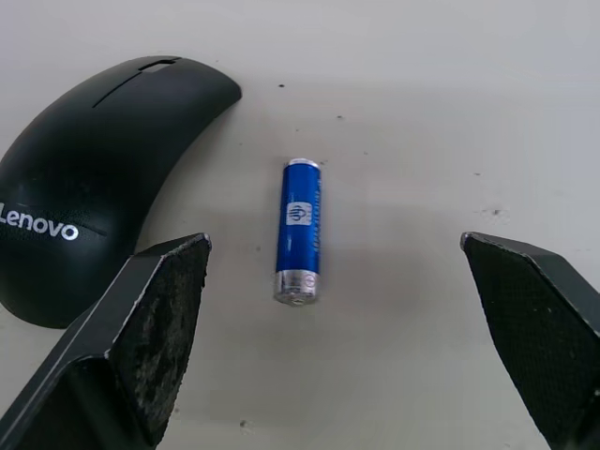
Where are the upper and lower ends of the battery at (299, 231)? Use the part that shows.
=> (303, 158) and (295, 305)
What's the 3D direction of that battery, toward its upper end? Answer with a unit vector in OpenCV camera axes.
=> [0.05, -0.90, 0.43]
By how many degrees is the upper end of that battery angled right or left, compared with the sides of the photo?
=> Right by 3°.
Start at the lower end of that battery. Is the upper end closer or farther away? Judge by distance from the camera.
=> Farther away.
